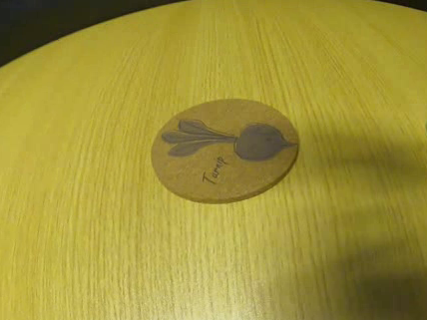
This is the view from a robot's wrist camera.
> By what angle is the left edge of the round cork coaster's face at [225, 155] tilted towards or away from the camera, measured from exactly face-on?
Away from the camera by 10 degrees
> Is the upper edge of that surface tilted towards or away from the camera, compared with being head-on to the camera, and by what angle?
Away from the camera by 35 degrees
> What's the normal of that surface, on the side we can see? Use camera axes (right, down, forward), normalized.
x=-0.19, y=-0.54, z=-0.82
